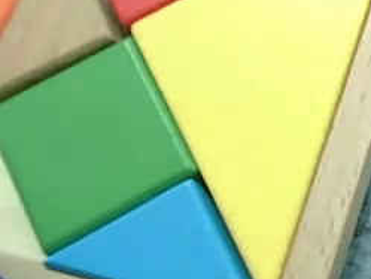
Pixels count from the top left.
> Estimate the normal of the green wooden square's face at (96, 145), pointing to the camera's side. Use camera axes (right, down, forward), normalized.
[-0.41, -0.24, -0.88]
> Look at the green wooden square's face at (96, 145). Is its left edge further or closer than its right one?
Further.
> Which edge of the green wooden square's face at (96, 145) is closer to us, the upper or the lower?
Lower.
